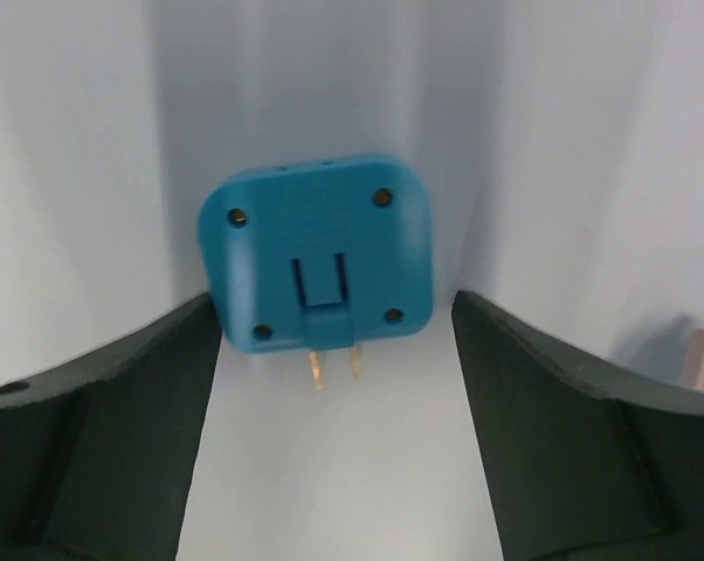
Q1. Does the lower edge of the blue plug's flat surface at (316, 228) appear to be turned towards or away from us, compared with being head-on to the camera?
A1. Away.

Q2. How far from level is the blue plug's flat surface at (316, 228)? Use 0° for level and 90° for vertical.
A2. 1°.

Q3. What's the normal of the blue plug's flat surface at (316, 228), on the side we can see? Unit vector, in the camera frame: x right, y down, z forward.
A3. x=0.02, y=0.32, z=-0.95

